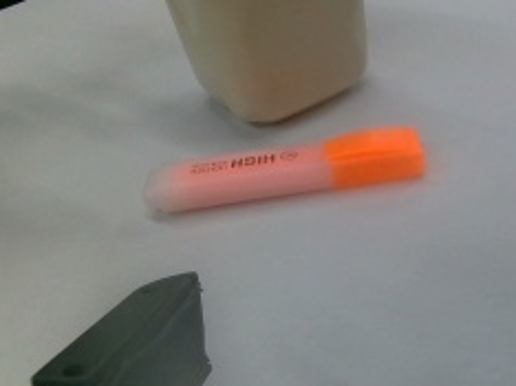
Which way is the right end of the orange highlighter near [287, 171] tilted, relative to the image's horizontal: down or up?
up
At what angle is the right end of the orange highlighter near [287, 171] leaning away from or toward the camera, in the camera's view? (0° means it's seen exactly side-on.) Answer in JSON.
{"direction": "toward", "degrees": 6}
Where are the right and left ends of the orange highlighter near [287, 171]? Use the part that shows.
[422, 149] and [144, 195]
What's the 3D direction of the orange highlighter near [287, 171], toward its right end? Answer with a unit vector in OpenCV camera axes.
(0.97, -0.17, -0.17)
